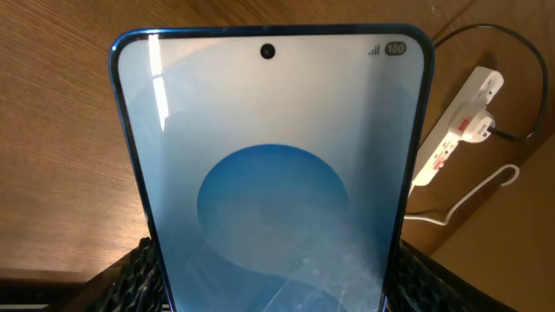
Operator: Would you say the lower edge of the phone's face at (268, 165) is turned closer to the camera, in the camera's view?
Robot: No
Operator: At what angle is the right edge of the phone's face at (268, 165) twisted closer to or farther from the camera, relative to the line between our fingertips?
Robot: Closer by 1°
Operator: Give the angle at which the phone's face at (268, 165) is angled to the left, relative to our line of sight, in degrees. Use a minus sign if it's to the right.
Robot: 3
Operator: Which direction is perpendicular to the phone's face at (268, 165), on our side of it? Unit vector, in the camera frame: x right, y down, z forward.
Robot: (-0.01, 0.37, -0.93)
